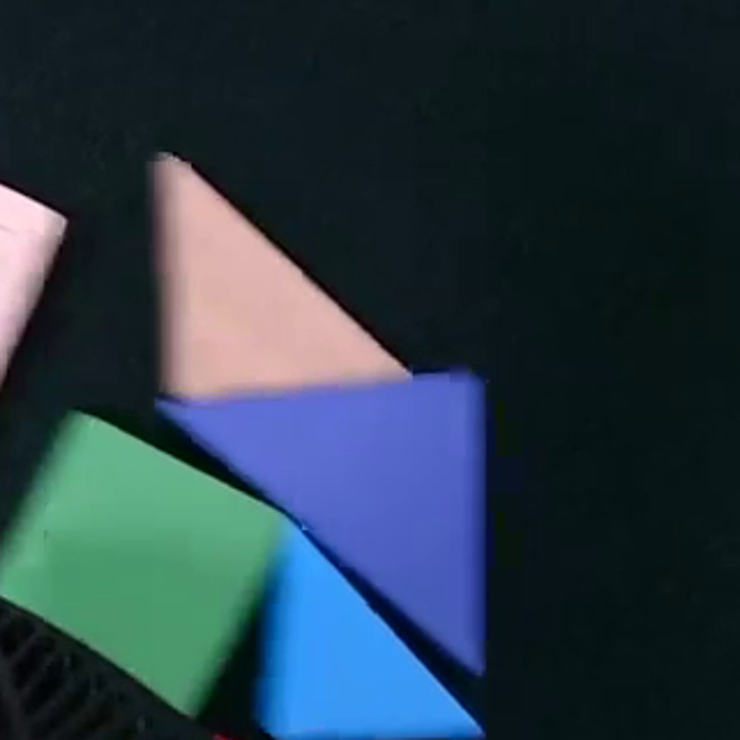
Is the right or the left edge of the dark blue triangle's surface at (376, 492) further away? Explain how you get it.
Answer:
Normal (right, down, forward): [0.44, 0.01, -0.90]
Result: The right edge.
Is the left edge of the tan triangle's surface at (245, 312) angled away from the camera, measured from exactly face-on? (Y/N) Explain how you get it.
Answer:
Normal (right, down, forward): [0.45, -0.02, -0.89]
Result: N
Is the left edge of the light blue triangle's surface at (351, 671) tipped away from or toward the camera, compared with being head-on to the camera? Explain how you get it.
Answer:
Normal (right, down, forward): [0.41, 0.00, -0.91]
Result: Toward the camera.
